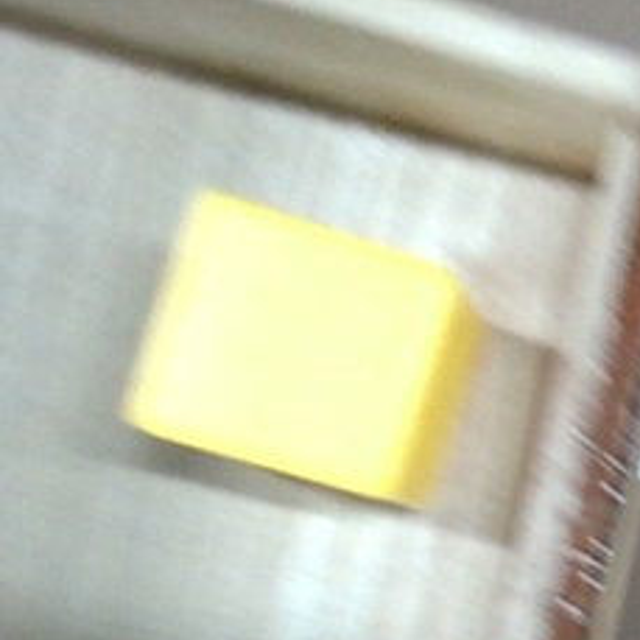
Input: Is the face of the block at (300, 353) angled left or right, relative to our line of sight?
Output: left
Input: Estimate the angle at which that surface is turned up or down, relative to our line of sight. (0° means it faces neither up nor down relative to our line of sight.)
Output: up by 9 degrees
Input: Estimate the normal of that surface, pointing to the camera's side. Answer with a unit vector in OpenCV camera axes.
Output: x=-0.32, y=-0.17, z=-0.93
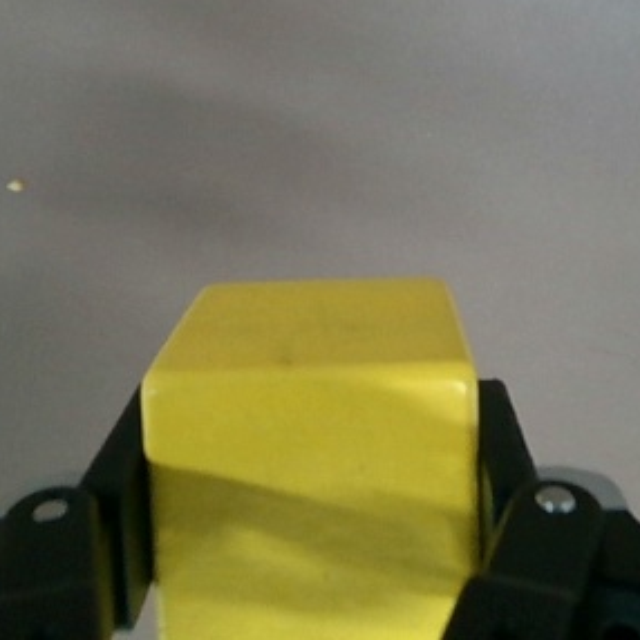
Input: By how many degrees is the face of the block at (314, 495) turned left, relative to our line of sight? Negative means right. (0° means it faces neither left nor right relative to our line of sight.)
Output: 6
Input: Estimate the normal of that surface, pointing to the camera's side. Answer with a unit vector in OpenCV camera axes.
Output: x=-0.10, y=0.29, z=-0.95
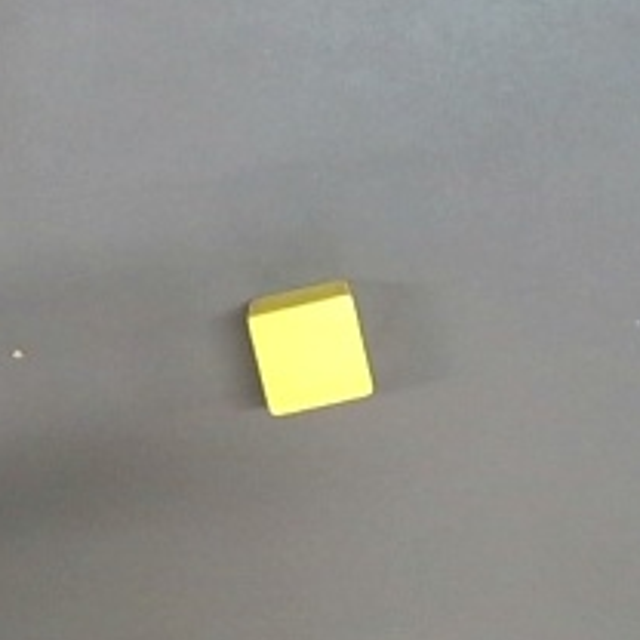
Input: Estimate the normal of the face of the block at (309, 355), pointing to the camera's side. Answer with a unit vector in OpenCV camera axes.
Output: x=-0.02, y=0.18, z=-0.98
